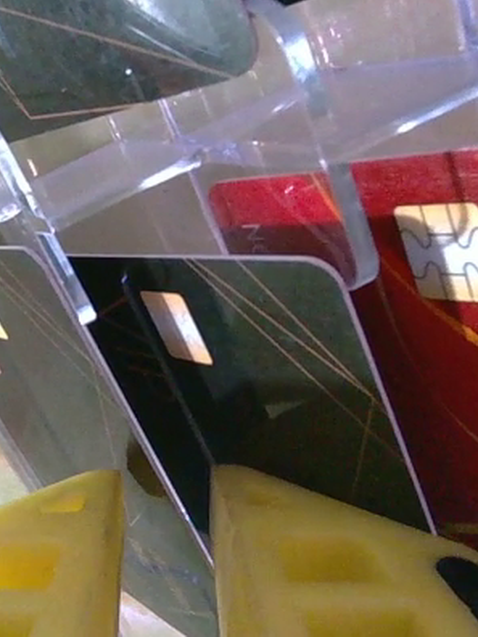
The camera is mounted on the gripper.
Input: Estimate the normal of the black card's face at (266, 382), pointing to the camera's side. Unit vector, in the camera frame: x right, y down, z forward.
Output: x=-0.55, y=0.57, z=-0.61
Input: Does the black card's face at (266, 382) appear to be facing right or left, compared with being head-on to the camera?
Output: Left.
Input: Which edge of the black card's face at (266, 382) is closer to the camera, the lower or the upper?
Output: Upper.
